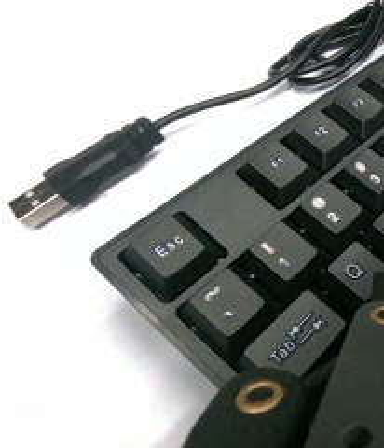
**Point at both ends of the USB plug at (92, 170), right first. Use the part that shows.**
(155, 128) and (18, 219)

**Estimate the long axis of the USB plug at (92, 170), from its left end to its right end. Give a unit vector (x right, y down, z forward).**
[0.74, -0.67, 0.08]

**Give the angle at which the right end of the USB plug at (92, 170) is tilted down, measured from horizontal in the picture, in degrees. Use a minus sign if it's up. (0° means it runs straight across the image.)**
-34

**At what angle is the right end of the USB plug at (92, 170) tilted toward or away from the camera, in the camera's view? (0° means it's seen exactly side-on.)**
1° away

